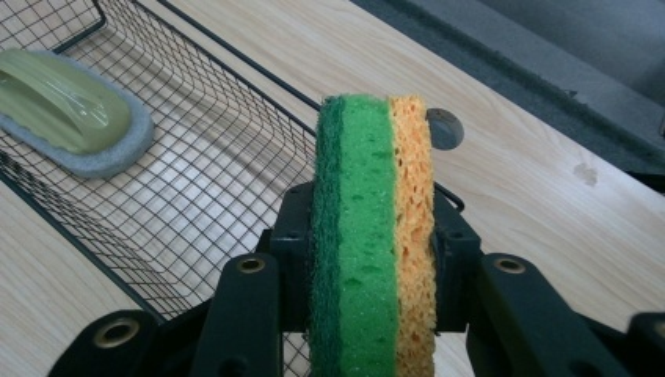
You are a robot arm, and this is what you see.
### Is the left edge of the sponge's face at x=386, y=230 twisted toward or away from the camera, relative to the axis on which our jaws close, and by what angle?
8 degrees toward

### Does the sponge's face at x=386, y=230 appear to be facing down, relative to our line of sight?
no

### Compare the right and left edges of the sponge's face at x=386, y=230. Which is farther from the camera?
right

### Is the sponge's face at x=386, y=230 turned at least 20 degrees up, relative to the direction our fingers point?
yes

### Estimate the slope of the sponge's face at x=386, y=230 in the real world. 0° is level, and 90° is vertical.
8 degrees

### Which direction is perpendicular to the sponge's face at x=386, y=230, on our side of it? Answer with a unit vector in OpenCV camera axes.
[0.14, -0.25, -0.96]

